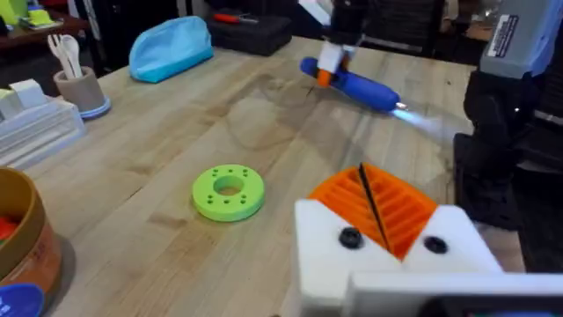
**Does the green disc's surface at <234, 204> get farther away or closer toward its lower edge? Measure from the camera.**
closer

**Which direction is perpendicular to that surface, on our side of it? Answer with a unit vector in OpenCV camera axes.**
[0.03, -0.78, -0.63]

